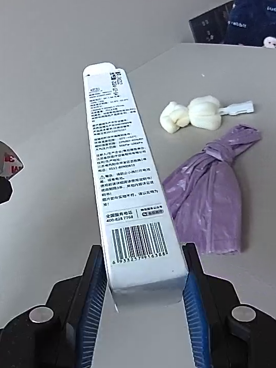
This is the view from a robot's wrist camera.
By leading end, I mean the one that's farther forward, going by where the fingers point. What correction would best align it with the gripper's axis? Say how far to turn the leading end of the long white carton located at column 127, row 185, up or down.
turn it down by 32 degrees
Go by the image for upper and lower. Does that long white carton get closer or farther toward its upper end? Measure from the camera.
farther
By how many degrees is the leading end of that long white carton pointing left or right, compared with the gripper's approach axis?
left by 11 degrees
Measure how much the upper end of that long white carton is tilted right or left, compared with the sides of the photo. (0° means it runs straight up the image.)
left by 10 degrees
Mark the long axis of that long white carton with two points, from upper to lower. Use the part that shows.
column 107, row 61 and column 149, row 308
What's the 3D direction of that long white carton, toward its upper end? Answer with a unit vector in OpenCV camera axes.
[-0.15, -0.73, 0.66]
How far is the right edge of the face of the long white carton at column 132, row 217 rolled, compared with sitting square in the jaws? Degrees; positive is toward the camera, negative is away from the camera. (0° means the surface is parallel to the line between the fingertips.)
6
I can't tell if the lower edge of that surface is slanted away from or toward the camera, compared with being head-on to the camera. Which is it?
toward the camera
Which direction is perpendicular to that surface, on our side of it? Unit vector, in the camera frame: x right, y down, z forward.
[-0.11, -0.64, -0.76]
